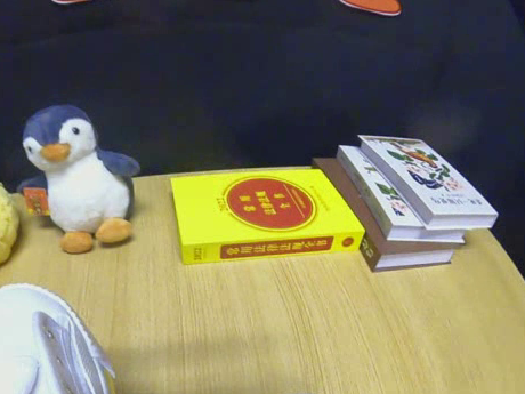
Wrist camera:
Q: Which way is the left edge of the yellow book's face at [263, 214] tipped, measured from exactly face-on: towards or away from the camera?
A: Towards the camera.
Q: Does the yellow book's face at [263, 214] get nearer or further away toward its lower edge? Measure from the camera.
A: Nearer.
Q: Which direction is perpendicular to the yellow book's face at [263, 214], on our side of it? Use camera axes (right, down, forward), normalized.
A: (0.10, -0.81, -0.57)
